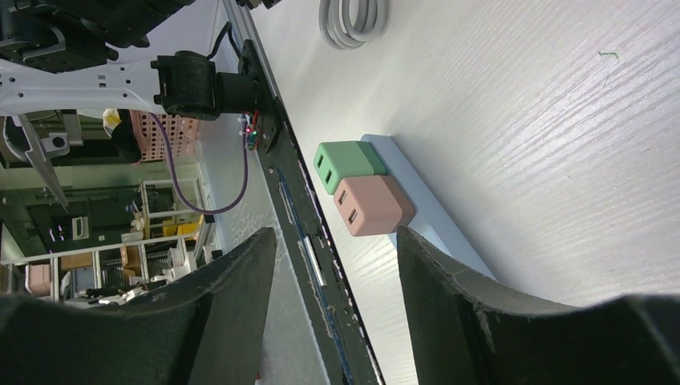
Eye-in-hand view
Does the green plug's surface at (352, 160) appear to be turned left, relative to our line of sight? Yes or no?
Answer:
no
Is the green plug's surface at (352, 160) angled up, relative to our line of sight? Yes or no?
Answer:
yes
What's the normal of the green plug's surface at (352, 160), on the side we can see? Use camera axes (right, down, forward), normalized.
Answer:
(0.29, -0.67, -0.69)
